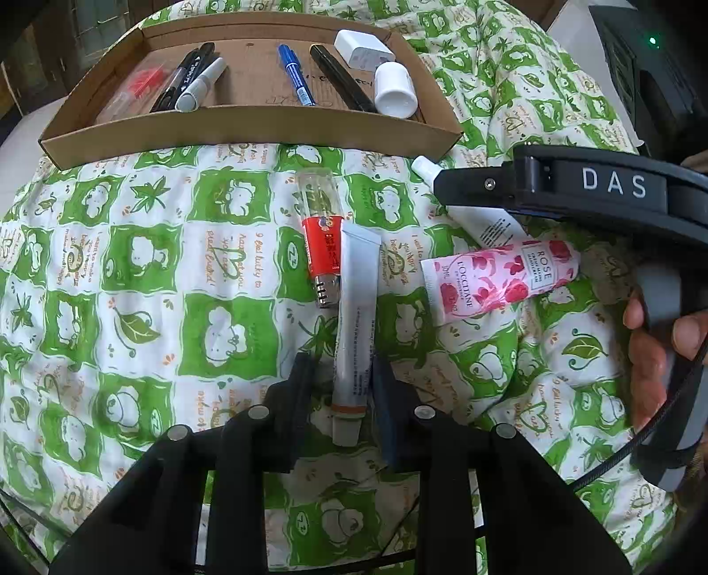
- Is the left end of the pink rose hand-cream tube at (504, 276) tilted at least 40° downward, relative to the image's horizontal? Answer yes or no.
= no
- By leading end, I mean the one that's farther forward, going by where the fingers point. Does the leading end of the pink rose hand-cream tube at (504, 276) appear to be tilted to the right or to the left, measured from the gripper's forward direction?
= to the left
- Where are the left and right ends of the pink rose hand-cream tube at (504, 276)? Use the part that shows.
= (428, 298) and (578, 252)
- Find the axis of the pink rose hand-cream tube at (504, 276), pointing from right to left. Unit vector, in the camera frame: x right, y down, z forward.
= x=-0.92, y=0.27, z=0.28
